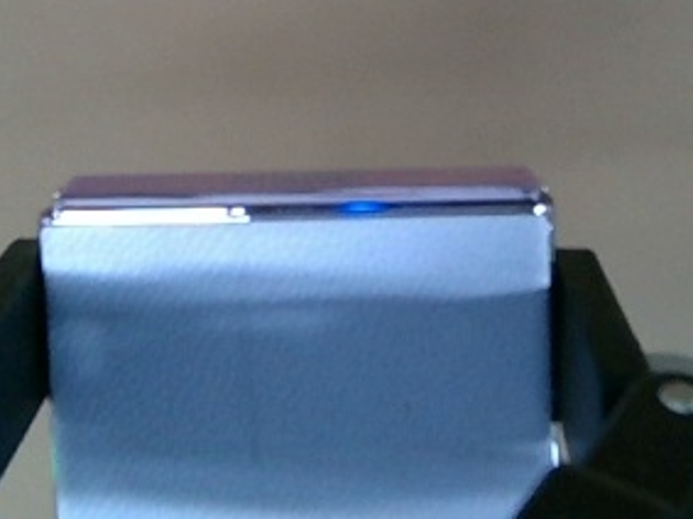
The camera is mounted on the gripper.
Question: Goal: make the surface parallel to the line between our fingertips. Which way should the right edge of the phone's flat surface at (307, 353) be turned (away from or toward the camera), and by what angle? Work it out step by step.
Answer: Normal (right, down, forward): x=-0.04, y=0.35, z=-0.93
Line between the fingertips: x=1.00, y=-0.01, z=-0.03
Result: turn it away from the camera by 1°

